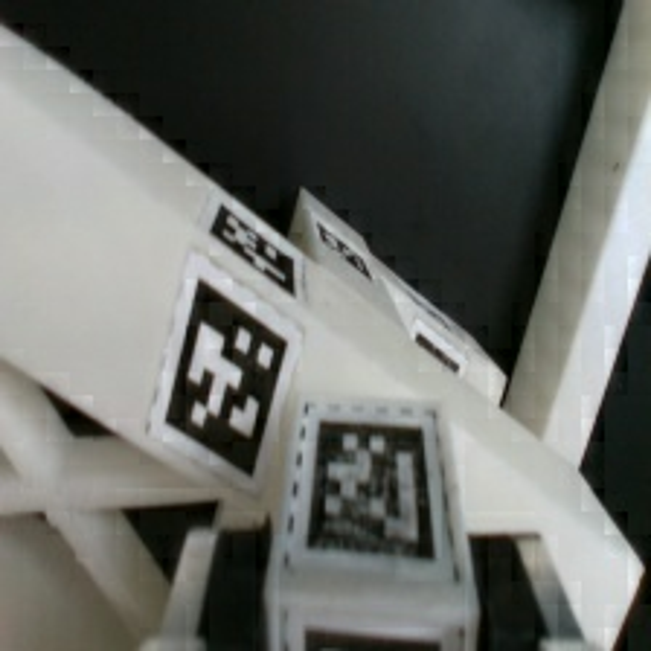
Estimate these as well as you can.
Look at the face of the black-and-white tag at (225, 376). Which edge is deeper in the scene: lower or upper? Lower.
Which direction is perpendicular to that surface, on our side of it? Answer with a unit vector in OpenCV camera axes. (0.10, 0.27, -0.96)
